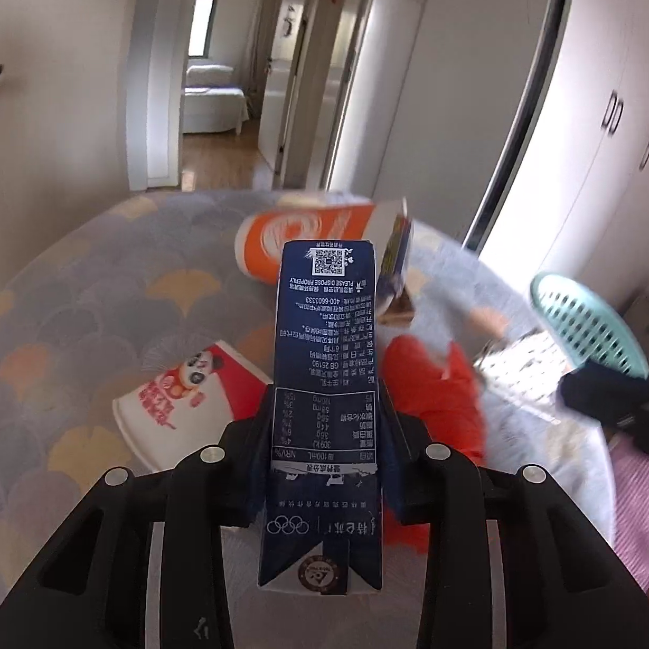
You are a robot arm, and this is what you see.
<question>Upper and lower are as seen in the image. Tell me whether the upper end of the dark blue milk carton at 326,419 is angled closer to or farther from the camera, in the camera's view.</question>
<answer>Farther.</answer>
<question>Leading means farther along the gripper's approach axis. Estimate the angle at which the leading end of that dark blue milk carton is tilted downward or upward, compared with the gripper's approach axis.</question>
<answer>Up by 42°.</answer>
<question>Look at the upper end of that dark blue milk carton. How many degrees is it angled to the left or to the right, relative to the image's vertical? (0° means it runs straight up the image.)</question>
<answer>Right by 1°.</answer>
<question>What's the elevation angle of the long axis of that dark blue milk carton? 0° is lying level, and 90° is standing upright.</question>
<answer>11°.</answer>
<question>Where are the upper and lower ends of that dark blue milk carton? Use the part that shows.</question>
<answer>330,240 and 321,594</answer>
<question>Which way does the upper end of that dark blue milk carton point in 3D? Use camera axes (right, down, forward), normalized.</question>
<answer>(0.03, -0.86, 0.51)</answer>
